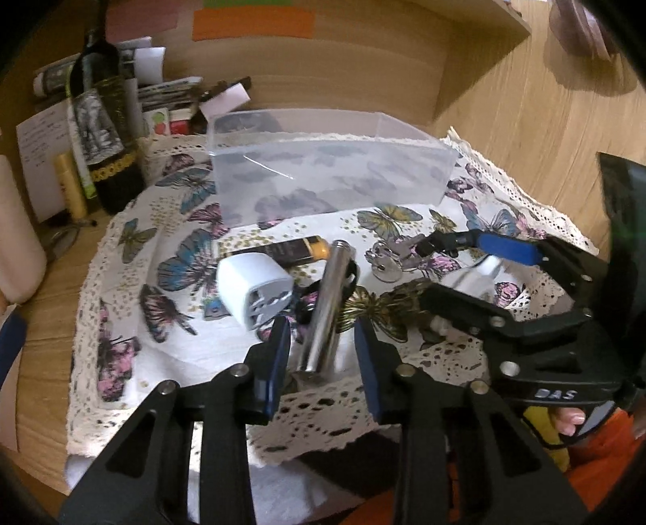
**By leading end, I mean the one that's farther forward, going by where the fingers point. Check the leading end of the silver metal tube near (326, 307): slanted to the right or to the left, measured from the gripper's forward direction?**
To the right.

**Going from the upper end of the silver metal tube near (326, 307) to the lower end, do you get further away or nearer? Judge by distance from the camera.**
Nearer.

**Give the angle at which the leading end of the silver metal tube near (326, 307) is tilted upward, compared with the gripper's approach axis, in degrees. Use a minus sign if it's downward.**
29

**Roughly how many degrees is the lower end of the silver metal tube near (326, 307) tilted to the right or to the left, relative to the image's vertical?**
To the left by 13°.

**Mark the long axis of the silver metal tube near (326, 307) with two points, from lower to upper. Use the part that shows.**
(311, 374) and (341, 239)

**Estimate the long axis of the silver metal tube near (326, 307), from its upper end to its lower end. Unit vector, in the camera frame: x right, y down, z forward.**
(-0.19, 0.69, -0.70)

